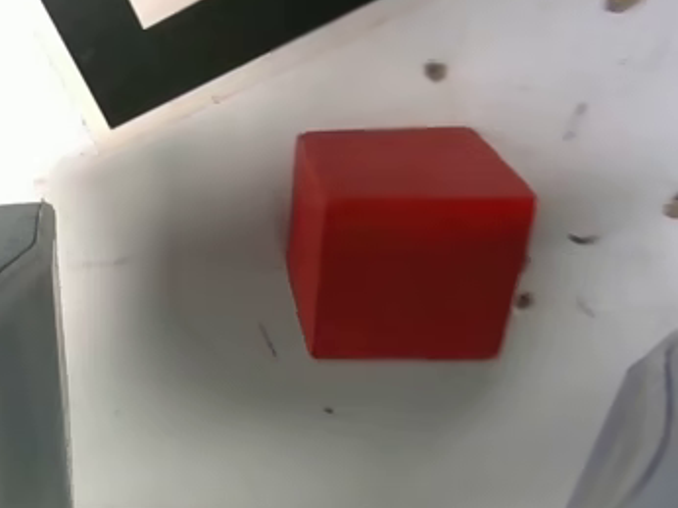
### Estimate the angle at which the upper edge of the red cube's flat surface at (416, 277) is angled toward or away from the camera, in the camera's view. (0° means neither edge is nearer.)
32 degrees toward.

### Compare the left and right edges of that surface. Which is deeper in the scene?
Right.

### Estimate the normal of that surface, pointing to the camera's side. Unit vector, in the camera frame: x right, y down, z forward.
(0.14, 0.50, -0.86)

